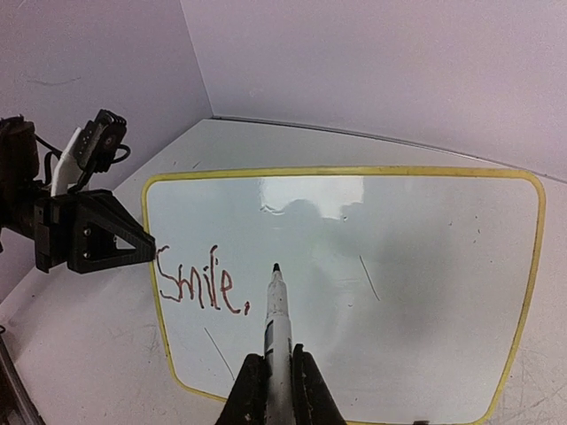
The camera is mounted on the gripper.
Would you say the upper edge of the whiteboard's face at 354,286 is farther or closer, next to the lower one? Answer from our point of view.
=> Closer.
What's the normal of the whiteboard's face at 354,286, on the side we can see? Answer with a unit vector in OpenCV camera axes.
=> (-0.30, 0.15, -0.94)
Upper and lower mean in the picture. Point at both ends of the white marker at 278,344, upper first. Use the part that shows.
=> 277,263 and 279,424
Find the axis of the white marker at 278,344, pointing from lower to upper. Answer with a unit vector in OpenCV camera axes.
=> (-0.03, -0.27, 0.96)
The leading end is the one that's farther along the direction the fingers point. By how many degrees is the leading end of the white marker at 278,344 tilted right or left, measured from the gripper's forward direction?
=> 0°.
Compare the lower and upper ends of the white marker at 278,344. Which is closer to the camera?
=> Lower.
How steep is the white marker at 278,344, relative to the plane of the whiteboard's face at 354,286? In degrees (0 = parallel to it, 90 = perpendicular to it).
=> 70°.
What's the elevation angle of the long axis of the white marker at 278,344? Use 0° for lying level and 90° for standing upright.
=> 26°.
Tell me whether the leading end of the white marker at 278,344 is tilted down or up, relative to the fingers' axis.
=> Down.
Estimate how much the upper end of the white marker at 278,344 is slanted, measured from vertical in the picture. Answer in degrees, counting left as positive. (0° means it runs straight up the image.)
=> 1
